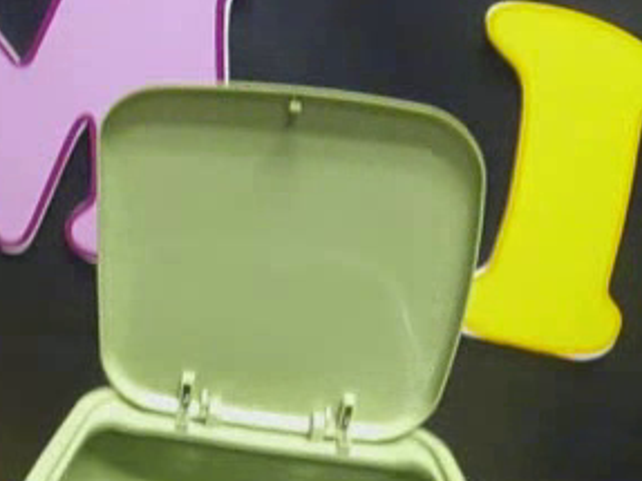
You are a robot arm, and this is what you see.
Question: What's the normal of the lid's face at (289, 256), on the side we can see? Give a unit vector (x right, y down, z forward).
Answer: [0.07, 0.29, -0.96]

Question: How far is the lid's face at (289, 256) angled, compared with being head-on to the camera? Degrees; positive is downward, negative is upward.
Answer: 18

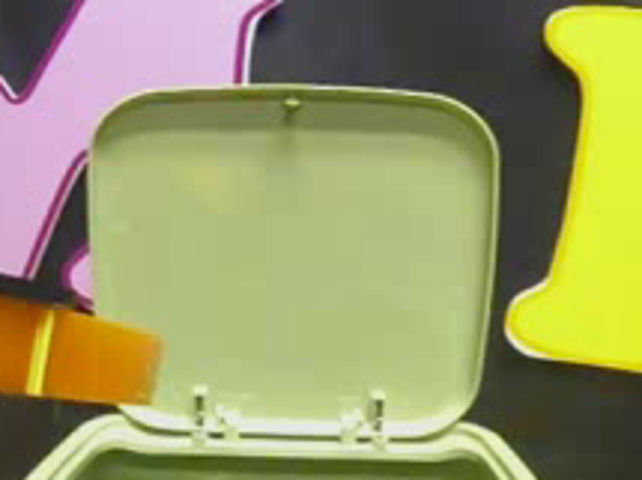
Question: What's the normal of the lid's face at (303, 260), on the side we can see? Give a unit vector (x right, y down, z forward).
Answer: [-0.01, 0.13, -0.99]

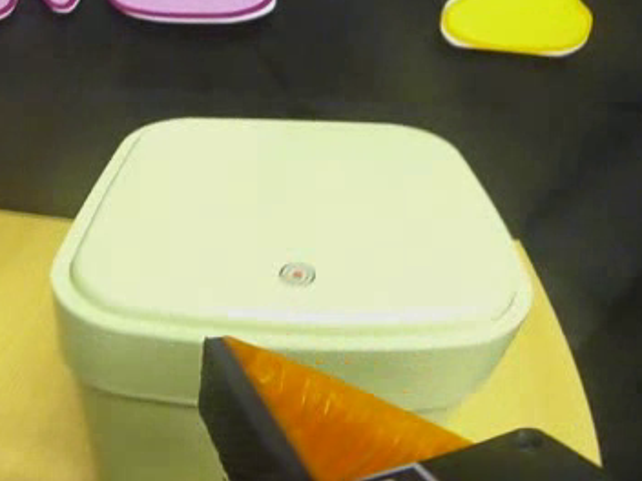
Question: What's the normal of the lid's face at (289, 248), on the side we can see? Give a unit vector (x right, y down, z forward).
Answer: [0.13, -0.80, -0.59]

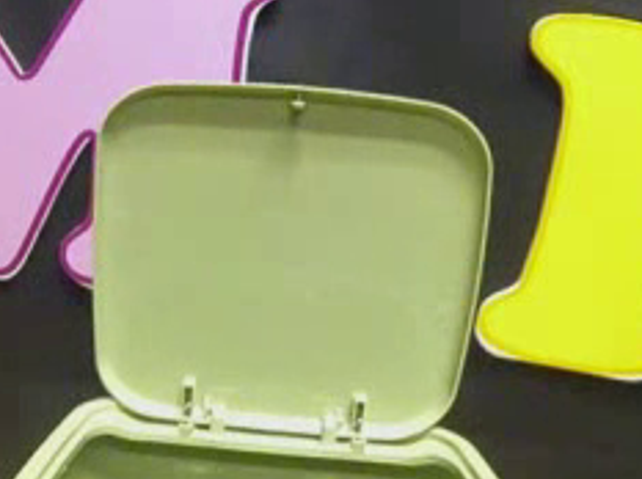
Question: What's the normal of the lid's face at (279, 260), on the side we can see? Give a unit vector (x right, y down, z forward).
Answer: [0.01, 0.17, -0.99]

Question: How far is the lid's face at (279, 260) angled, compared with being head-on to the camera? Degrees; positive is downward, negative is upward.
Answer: 11

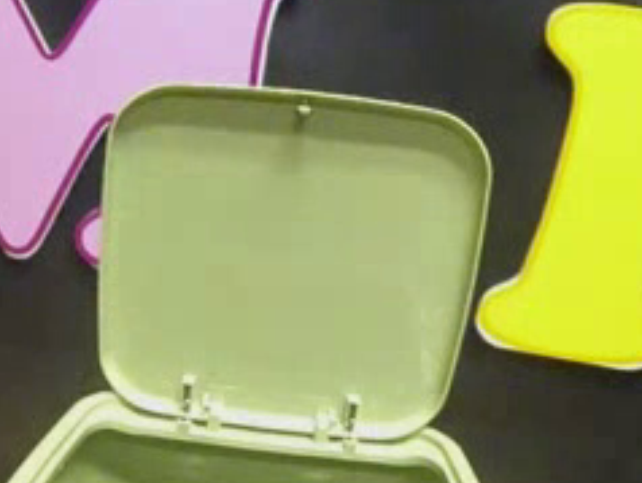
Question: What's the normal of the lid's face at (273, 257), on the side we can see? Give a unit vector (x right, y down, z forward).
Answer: [-0.02, 0.23, -0.97]

